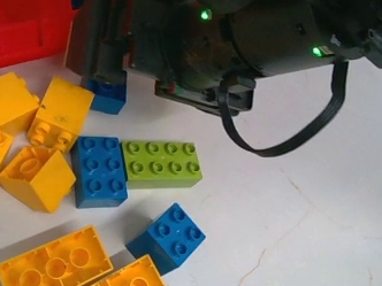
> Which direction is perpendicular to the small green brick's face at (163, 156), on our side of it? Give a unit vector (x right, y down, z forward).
x=0.46, y=-0.48, z=-0.75
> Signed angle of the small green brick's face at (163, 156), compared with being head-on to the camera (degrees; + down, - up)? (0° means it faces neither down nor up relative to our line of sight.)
-30
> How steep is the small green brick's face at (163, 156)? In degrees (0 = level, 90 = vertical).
2 degrees.
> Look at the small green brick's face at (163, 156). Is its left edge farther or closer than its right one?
Closer.
